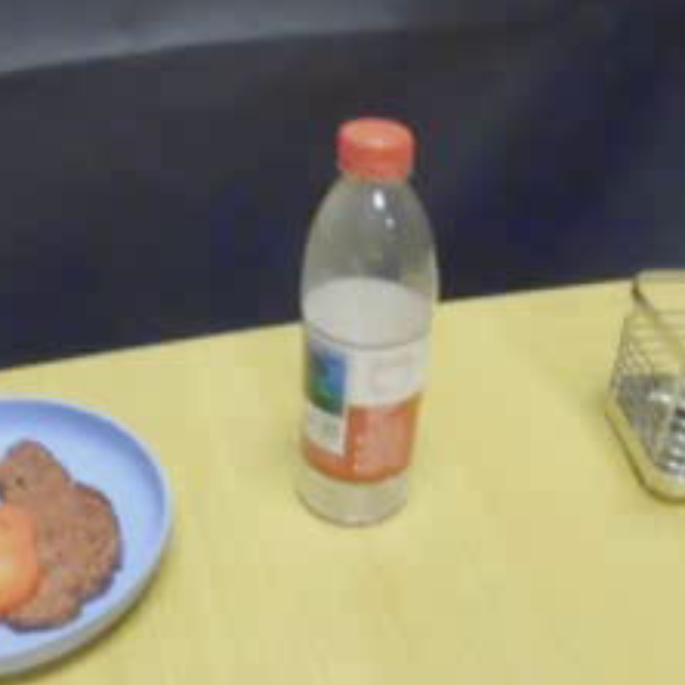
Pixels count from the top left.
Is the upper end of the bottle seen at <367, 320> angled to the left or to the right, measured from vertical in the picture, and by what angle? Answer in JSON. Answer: {"direction": "right", "degrees": 4}
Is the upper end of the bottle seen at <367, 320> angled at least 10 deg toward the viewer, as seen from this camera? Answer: yep
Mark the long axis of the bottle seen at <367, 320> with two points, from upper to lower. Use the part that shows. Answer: <374, 118> and <347, 523>
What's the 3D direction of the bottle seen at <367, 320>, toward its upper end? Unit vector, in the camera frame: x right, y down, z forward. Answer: [0.06, -0.90, -0.44]
